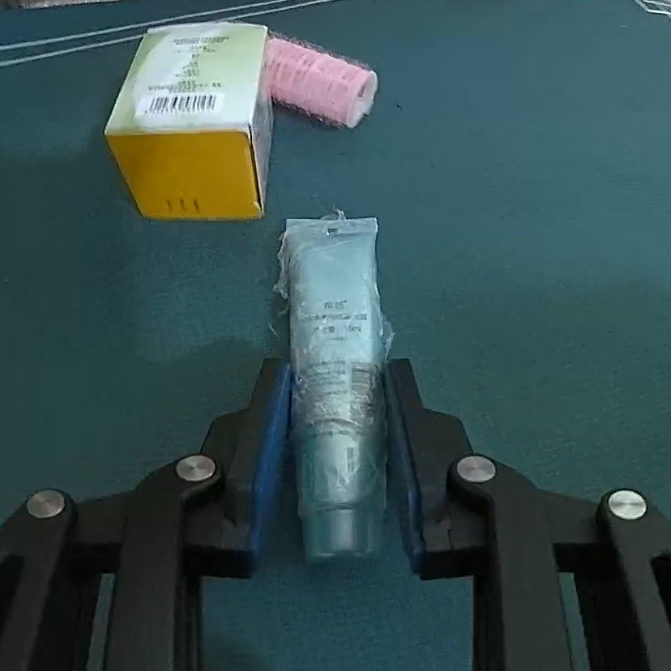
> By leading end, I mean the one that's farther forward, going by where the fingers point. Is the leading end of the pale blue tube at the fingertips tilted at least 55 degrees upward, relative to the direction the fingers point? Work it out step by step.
Ends: upper [327, 212]; lower [345, 559]
Axis, lower to upper (right, down, forward): [-0.05, -0.91, 0.41]
Fingers: [-0.01, -0.44, 0.90]
Result: nope
